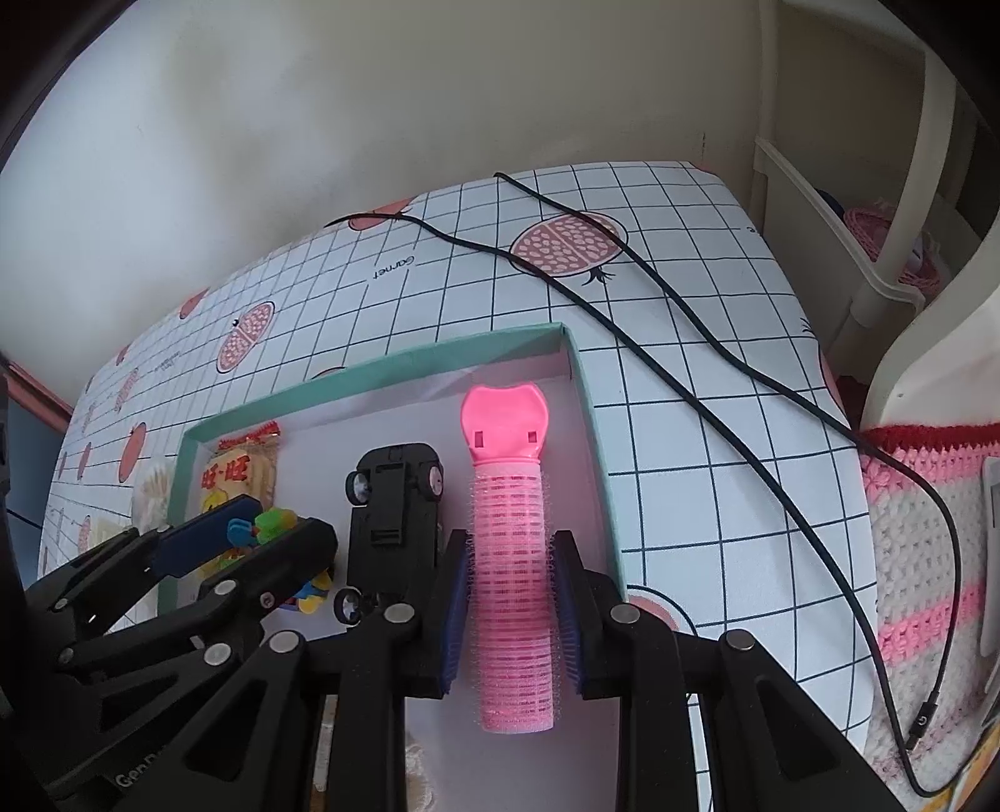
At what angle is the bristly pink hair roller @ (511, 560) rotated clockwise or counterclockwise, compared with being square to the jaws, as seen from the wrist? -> Counterclockwise by 4 degrees.
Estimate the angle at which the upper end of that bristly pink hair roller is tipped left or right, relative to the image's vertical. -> Left by 3 degrees.
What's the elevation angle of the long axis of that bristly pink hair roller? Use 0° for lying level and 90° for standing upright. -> 10 degrees.
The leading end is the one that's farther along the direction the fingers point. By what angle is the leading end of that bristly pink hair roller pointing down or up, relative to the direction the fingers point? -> Up by 60 degrees.
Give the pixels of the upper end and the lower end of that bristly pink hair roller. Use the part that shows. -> (501, 384) and (520, 732)
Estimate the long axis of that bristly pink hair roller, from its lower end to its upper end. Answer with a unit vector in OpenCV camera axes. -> (-0.05, -0.94, 0.34)
